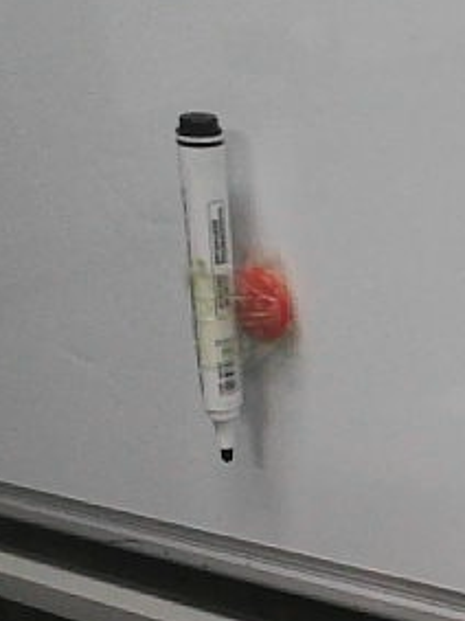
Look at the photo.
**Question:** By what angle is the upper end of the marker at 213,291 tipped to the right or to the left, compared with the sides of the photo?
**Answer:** Left by 5°.

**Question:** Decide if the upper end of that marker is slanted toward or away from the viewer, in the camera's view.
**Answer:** Toward.

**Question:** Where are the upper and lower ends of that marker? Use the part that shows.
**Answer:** 195,113 and 228,461

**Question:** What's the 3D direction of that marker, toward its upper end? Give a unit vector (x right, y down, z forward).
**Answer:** [-0.06, -0.94, -0.34]

